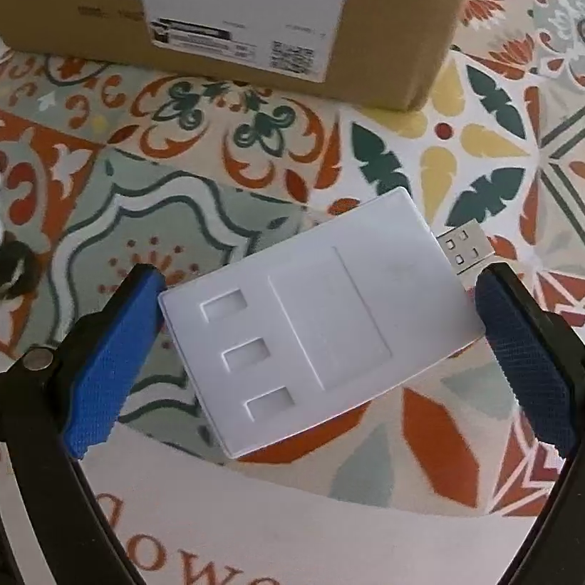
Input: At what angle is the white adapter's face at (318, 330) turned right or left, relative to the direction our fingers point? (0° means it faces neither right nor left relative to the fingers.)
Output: 1 deg right
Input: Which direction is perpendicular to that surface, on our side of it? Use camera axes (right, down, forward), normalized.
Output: (-0.05, -0.16, -0.99)
